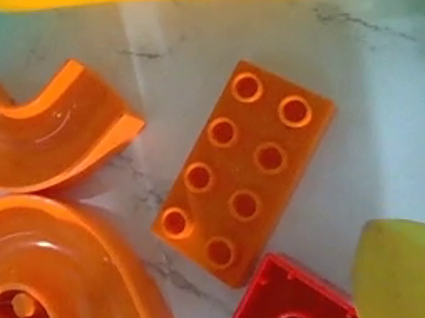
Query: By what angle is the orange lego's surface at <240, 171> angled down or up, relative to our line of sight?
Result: up by 4°
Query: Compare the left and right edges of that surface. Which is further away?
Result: left
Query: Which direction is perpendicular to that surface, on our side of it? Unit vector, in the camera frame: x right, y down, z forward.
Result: x=-0.30, y=-0.09, z=-0.95
